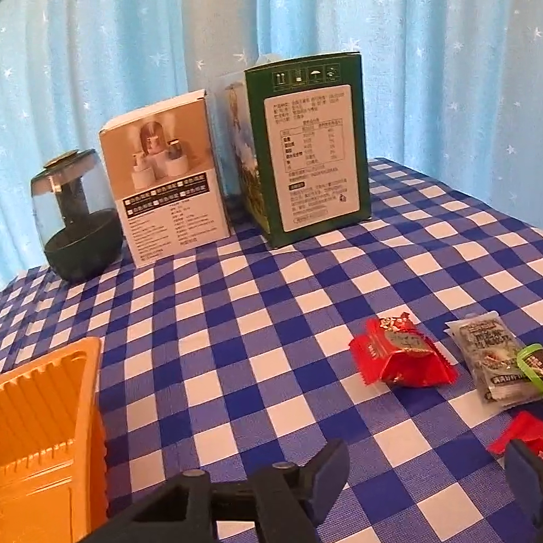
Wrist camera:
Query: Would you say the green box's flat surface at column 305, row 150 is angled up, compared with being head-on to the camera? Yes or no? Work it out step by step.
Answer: Normal (right, down, forward): [0.27, 0.41, -0.87]
Result: no
